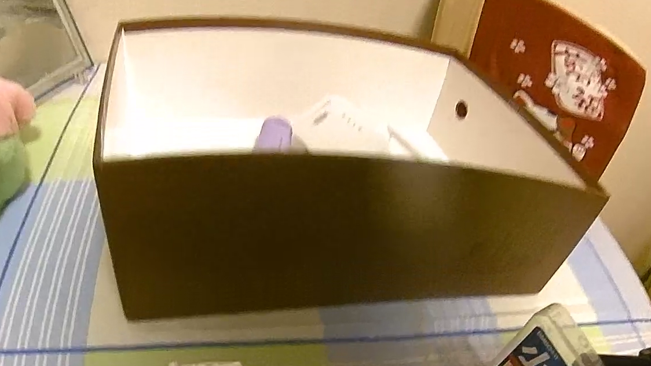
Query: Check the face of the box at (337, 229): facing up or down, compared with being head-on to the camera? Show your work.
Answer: Normal (right, down, forward): x=0.28, y=0.63, z=-0.73
Result: down
